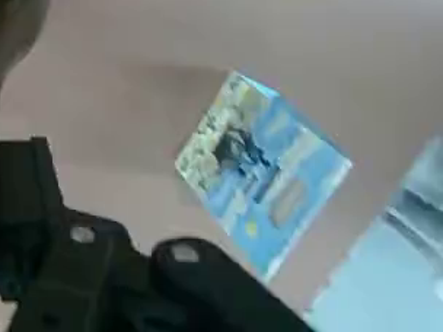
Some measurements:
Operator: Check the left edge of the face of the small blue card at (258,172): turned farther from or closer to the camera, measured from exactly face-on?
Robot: Farther
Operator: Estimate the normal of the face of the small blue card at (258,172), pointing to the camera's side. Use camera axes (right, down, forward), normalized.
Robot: [-0.69, -0.25, -0.68]
